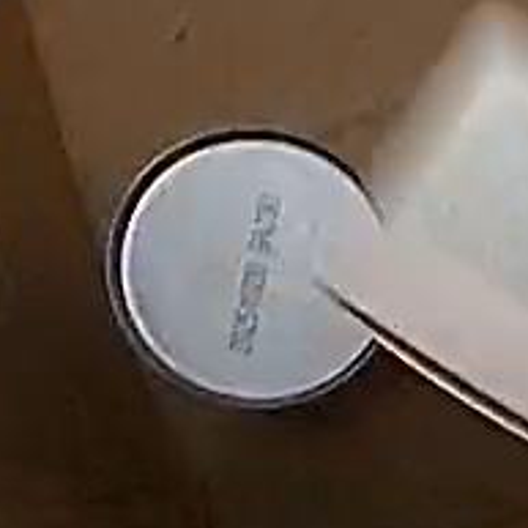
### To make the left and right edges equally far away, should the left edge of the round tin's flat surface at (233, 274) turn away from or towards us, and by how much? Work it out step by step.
Normal (right, down, forward): (-0.21, -0.10, -0.97)
Result: Turn it 13° towards us

